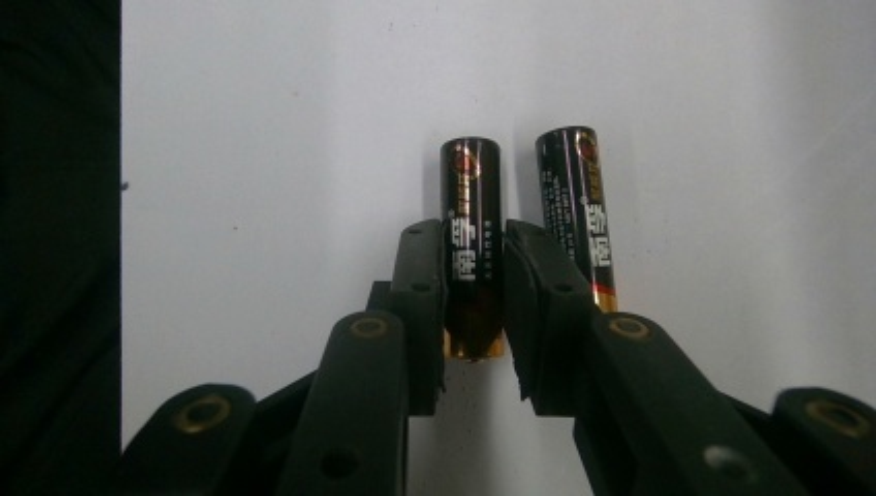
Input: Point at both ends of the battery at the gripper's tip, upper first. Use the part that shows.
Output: (466,137) and (478,360)
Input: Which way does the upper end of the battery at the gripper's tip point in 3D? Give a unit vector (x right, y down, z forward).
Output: (-0.05, -1.00, 0.03)
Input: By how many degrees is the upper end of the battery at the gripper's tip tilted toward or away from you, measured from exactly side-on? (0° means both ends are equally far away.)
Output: away by 1°
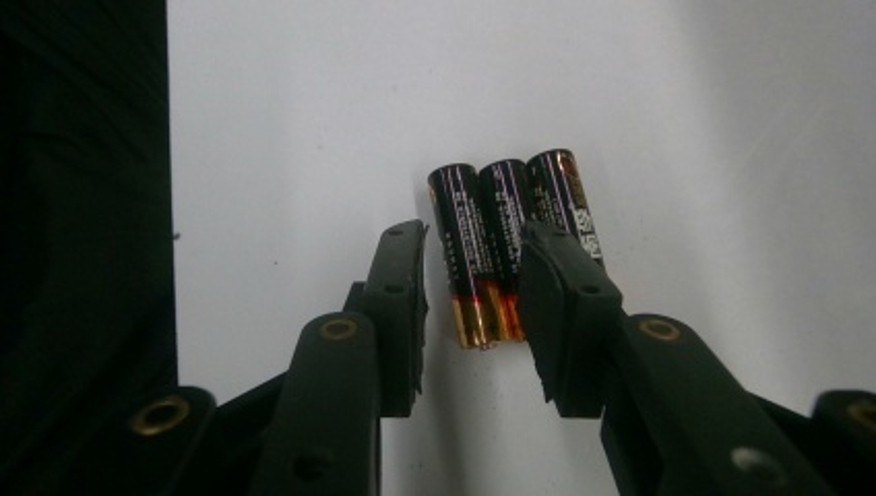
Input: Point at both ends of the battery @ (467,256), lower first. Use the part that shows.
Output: (486,348) and (449,165)
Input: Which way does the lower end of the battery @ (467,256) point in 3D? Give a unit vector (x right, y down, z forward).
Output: (0.18, 0.97, -0.19)
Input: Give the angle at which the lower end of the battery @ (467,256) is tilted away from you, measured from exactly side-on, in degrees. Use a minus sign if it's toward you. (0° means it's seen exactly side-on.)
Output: -9
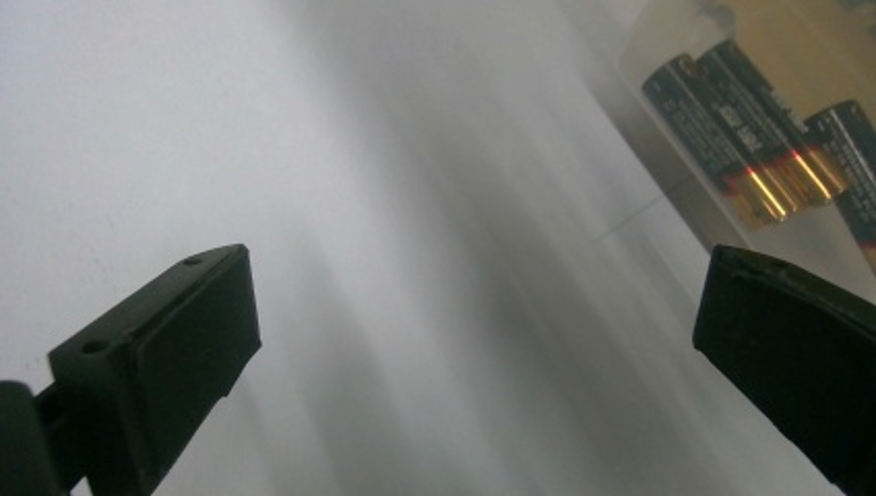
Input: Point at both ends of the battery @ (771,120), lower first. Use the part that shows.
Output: (834,199) and (712,47)
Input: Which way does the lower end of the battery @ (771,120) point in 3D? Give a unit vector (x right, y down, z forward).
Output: (0.49, 0.85, -0.19)
